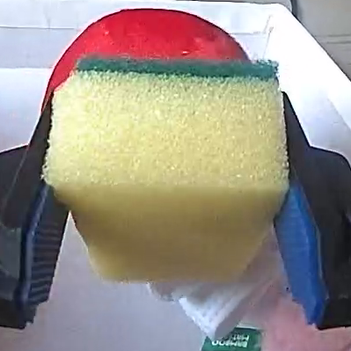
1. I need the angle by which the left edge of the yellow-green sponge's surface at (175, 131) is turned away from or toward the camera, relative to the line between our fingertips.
away from the camera by 1 deg
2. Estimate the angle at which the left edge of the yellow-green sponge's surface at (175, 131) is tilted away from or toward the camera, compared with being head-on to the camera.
0 deg
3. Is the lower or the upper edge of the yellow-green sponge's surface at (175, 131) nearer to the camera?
the lower edge
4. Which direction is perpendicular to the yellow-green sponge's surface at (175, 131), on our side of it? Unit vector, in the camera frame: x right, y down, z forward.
x=-0.01, y=-0.30, z=-0.95
